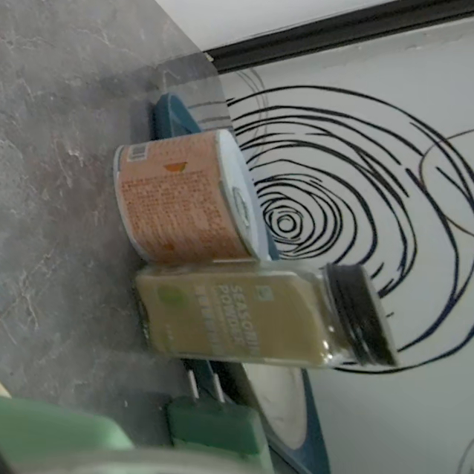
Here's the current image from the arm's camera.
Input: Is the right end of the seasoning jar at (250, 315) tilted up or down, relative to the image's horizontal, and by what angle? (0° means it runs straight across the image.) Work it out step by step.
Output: Ends: right (387, 322); left (140, 309)
Result: Down by 3°.
